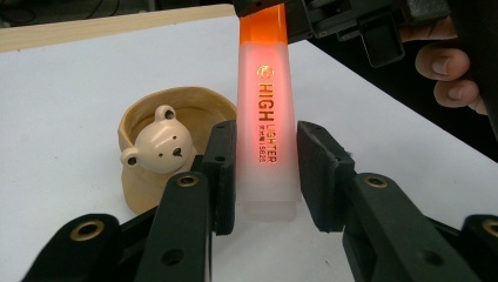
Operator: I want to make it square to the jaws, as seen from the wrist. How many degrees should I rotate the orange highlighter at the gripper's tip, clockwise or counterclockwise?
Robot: turn it CW by 1°
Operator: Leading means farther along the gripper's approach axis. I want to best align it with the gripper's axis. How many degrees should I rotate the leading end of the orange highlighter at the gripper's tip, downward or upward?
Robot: turn it down by 55°
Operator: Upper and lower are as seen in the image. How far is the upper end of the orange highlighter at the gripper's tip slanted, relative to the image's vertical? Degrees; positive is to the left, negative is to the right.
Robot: 2
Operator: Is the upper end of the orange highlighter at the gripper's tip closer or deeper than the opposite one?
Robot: deeper
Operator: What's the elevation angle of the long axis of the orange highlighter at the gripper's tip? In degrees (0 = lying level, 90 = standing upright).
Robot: 24°
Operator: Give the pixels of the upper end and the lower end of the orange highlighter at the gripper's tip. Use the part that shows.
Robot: 262,5 and 268,220
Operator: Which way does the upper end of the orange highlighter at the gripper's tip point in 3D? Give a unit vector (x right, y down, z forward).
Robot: [-0.01, -0.96, 0.28]
